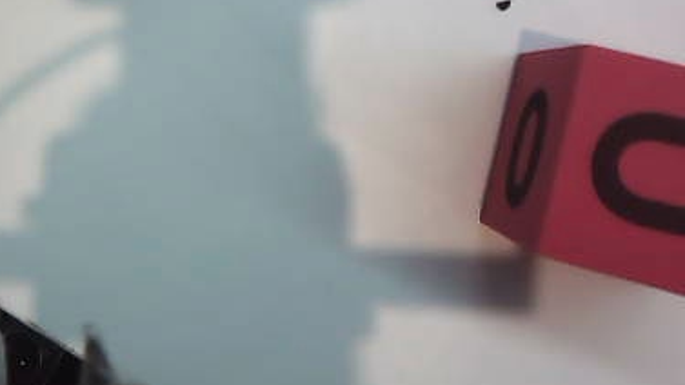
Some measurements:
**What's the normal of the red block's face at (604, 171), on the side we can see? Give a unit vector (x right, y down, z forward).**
x=0.08, y=0.10, z=-0.99

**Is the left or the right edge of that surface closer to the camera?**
Left.

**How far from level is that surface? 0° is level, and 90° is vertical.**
1°.

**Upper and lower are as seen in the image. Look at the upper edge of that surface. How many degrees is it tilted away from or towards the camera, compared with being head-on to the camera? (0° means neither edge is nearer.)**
4° towards.

